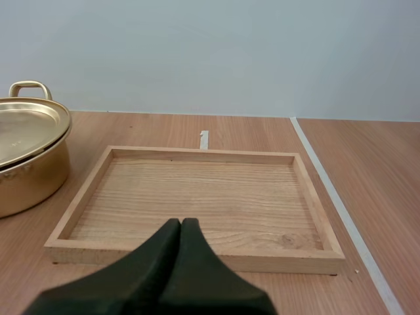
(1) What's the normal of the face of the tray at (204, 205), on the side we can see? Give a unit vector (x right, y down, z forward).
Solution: x=0.02, y=-0.80, z=-0.59
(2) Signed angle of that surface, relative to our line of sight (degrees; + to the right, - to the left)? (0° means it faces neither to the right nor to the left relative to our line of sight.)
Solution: 0
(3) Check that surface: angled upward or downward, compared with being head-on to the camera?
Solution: Up
